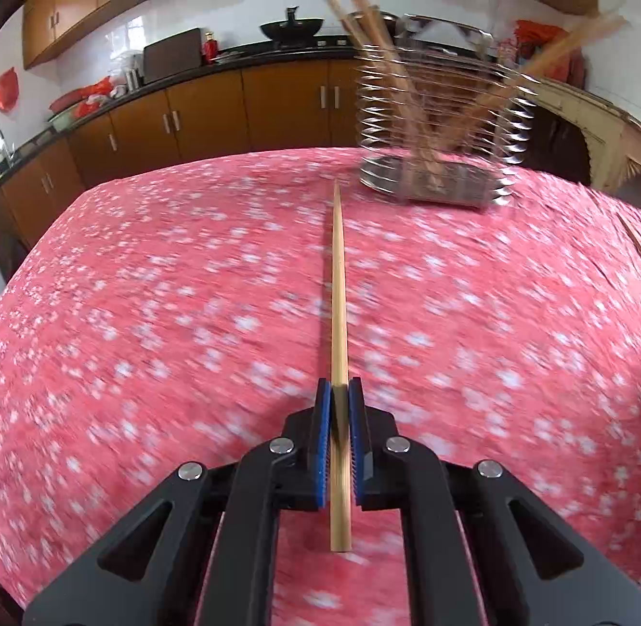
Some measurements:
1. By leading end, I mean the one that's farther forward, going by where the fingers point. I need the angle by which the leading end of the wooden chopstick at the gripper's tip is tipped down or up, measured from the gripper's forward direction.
Up by 34°
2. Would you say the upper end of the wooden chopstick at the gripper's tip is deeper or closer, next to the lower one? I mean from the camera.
Deeper
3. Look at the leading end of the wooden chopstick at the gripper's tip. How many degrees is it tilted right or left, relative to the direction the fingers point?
Left by 1°
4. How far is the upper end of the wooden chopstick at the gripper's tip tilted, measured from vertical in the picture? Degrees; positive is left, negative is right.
1
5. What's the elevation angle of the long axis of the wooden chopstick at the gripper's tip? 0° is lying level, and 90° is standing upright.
1°
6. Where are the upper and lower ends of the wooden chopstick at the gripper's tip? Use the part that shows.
(337,180) and (342,551)
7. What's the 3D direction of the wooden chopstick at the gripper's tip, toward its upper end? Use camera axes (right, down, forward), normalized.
(0.03, -0.76, 0.65)
